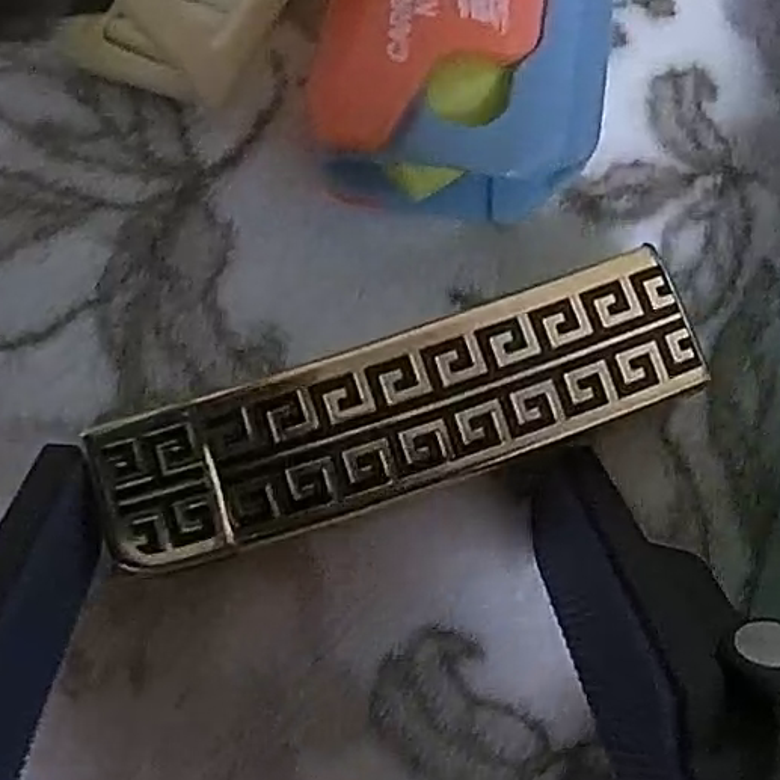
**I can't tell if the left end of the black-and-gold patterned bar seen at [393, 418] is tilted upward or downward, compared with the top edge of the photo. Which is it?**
down

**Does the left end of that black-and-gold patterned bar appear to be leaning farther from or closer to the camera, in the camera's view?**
closer

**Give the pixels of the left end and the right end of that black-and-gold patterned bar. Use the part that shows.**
[97, 519] and [683, 300]

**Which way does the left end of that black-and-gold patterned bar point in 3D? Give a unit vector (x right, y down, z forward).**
(-0.93, 0.34, -0.14)

